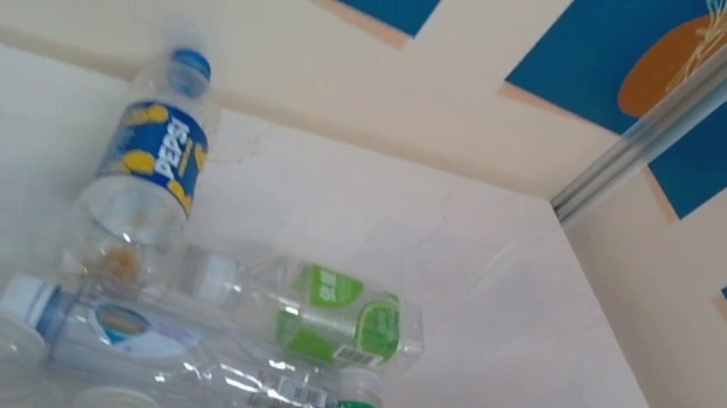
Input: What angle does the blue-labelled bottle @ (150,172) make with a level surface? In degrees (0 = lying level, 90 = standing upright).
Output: 1°.
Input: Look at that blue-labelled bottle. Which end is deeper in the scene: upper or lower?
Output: Upper.
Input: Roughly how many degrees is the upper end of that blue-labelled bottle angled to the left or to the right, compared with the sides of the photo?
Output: 18° right.
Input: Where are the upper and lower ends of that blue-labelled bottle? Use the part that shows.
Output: (191,48) and (111,291)
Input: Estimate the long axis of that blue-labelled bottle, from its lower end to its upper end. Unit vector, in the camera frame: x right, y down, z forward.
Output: [0.02, -0.68, 0.73]
